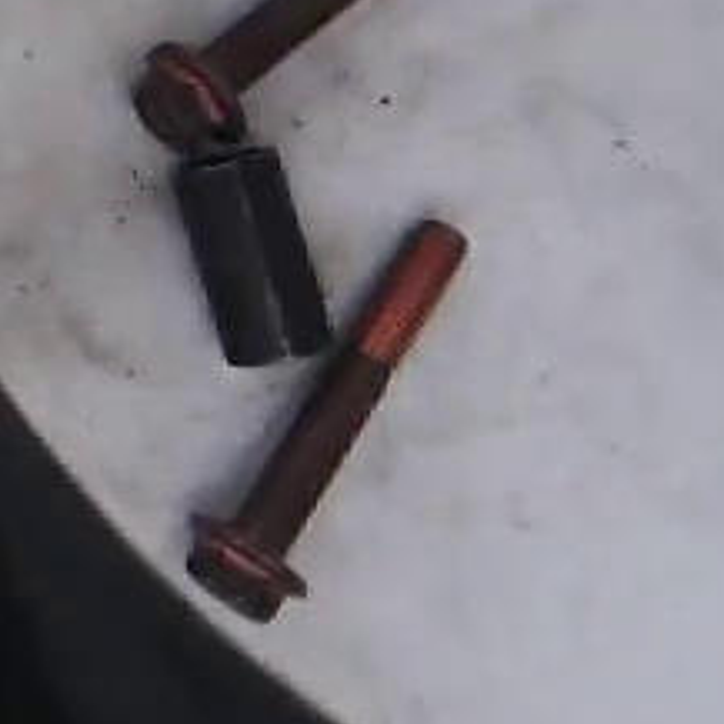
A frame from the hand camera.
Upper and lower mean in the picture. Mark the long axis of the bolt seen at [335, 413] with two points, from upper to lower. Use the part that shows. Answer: [447, 226] and [223, 602]
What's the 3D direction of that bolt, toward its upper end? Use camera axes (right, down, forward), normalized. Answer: x=0.50, y=-0.84, z=0.22
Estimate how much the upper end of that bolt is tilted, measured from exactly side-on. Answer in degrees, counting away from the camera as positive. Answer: 11
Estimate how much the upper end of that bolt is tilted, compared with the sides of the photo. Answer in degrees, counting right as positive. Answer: 31
